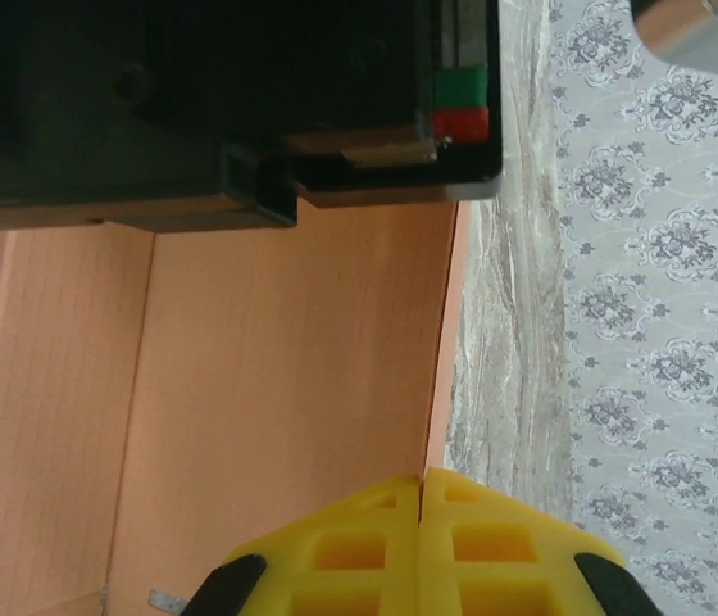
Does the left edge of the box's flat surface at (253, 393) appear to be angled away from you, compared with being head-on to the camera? Yes
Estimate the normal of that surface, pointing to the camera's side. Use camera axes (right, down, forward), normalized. (-0.41, -0.03, -0.91)
